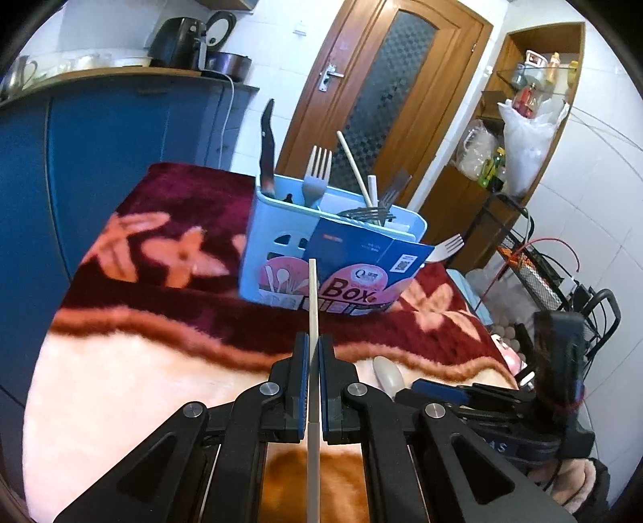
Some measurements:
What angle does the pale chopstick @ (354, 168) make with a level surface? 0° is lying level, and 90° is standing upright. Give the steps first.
Ends: upper (337, 130); lower (370, 207)
Axis, lower to upper (right, down, forward): [-0.37, -0.91, -0.18]
Up: [0.36, -0.75, -0.55]
Result: 41°
